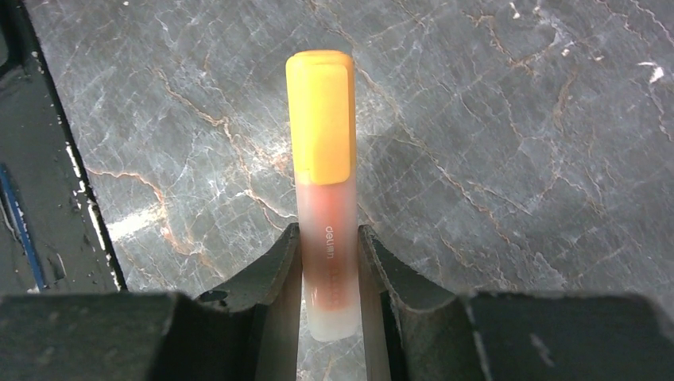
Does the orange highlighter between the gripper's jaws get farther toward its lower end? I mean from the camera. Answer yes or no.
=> yes
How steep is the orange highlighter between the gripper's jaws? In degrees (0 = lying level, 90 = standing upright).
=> 19 degrees
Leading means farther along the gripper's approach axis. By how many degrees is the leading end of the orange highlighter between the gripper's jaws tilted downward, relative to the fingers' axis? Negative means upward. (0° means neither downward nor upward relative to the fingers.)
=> -59
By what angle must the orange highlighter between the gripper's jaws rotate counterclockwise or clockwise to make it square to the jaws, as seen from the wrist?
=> turn it CW by 3 degrees
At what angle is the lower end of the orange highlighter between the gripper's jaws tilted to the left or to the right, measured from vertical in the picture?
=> right by 3 degrees
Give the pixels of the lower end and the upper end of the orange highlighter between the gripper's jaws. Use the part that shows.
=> (333, 340) and (317, 50)
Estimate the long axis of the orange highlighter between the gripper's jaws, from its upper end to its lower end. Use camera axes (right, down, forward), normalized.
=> x=0.04, y=0.94, z=0.33
